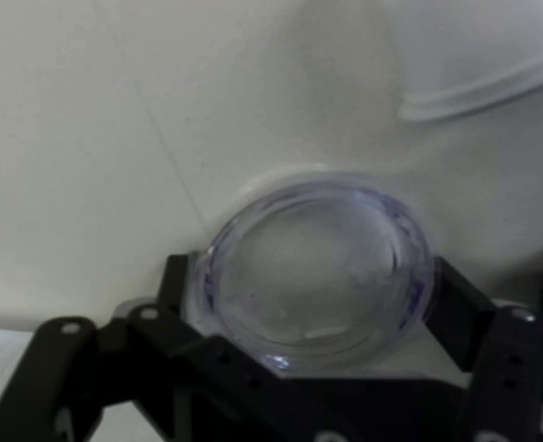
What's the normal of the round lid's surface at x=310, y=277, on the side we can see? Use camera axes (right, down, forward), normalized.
(0.12, 0.40, -0.91)
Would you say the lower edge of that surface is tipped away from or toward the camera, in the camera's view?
Away from the camera.
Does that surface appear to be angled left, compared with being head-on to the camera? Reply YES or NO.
NO
